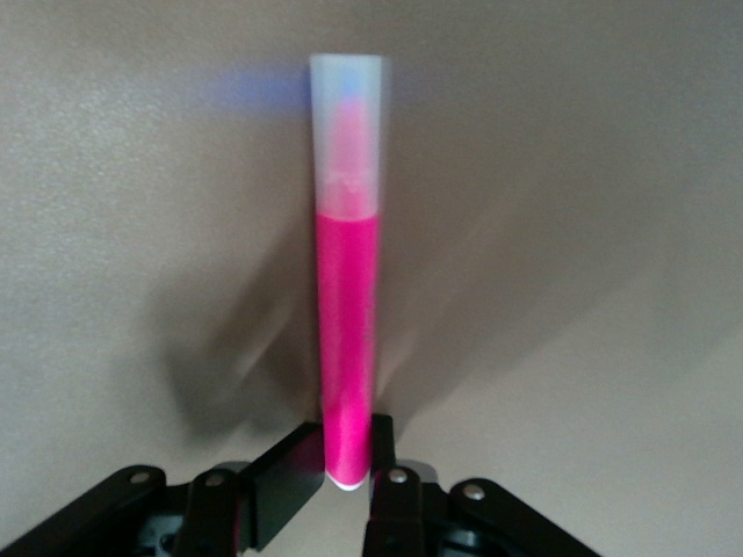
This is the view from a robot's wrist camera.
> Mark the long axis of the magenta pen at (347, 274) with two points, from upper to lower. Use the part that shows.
(351, 55) and (343, 490)
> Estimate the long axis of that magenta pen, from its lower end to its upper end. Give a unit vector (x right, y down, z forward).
(0.04, -0.92, -0.39)
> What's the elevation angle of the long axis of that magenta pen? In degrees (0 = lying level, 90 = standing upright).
3 degrees
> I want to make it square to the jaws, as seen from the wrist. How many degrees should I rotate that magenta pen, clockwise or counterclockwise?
turn it 3 degrees counterclockwise
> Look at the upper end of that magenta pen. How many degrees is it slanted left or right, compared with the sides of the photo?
1 degree right
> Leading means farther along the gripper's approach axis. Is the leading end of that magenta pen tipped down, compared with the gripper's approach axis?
yes
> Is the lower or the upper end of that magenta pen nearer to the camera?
upper
